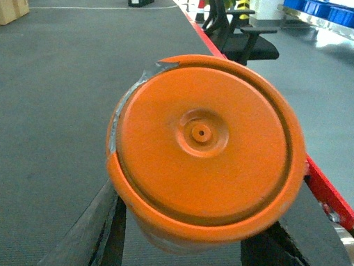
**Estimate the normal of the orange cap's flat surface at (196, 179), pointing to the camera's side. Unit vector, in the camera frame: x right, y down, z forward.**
[0.05, -0.10, -0.99]

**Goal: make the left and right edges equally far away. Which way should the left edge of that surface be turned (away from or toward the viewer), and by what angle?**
turn it away from the viewer by 7 deg

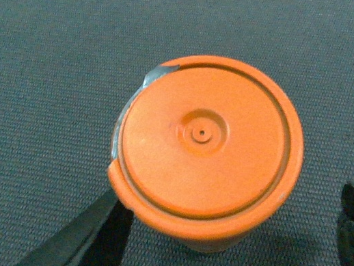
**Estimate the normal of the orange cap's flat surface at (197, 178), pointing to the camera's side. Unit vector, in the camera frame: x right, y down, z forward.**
[-0.14, -0.36, -0.92]

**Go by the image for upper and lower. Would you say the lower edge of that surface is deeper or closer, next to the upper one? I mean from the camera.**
closer

